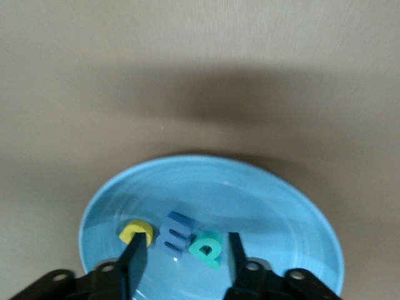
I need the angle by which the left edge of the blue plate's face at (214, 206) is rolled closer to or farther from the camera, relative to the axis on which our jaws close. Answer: 8° farther
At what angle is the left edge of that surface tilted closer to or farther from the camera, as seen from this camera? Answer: 7° farther
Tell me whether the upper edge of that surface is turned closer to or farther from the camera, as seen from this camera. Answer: Closer
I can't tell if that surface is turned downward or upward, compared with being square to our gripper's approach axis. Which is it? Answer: Down
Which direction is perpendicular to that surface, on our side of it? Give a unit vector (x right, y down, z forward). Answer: x=-0.15, y=0.37, z=-0.92
